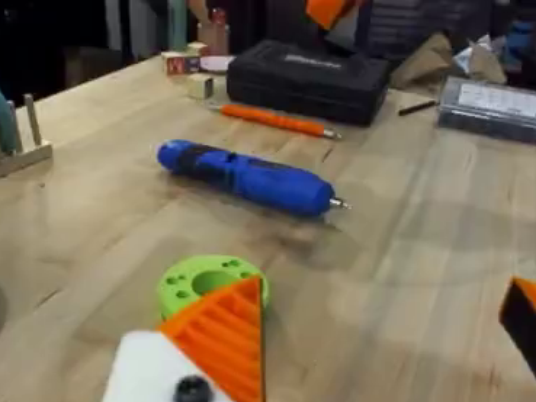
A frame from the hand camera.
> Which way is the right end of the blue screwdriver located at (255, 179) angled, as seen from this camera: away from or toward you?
Toward.
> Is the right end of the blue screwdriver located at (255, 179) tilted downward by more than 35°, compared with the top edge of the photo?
No.
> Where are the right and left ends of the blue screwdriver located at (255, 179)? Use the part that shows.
(349, 208) and (159, 149)
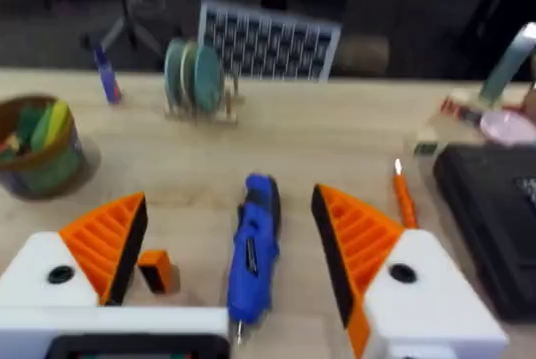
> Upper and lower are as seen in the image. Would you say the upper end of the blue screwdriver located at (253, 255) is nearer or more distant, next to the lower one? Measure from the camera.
More distant.
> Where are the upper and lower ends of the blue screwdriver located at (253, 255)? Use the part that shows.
(266, 175) and (240, 343)
